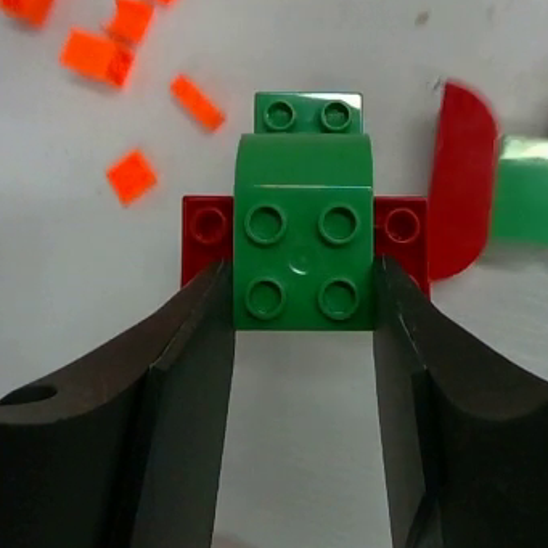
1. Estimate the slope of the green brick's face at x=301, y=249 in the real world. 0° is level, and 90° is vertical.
12°
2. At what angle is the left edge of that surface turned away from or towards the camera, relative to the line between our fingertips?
1° away
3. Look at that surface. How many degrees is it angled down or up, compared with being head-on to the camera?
1° down
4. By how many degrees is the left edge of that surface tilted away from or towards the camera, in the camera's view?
4° away
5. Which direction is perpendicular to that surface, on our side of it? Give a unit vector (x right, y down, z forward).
x=-0.11, y=0.06, z=-0.99
